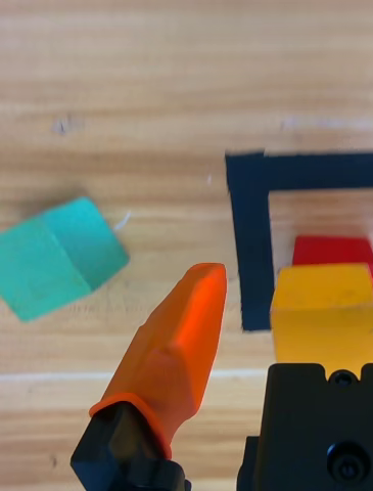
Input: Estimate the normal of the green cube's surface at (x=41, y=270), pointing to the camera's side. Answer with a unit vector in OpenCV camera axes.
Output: [-0.29, 0.32, -0.91]
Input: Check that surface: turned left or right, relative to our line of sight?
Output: left
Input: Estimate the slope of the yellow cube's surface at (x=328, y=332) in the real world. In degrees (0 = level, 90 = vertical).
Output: 3°
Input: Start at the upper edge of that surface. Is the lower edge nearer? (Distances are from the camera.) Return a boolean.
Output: false
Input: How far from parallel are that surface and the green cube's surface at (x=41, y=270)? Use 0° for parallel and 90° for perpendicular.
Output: 3°
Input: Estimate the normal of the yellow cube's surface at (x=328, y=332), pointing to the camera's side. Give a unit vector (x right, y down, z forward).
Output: [-0.33, 0.30, -0.89]
